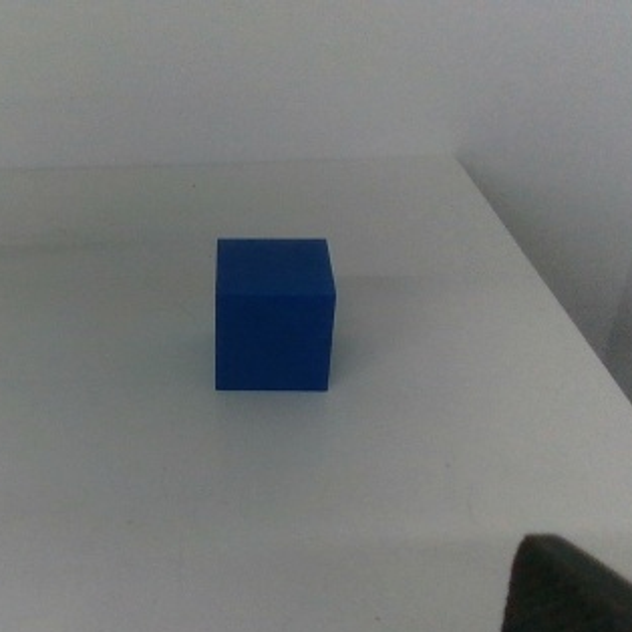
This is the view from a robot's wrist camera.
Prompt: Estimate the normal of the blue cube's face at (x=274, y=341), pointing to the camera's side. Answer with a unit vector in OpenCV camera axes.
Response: [0.07, 0.56, -0.83]

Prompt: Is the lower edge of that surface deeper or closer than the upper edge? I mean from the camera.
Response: deeper

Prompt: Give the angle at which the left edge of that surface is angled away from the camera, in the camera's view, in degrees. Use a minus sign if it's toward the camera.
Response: -2

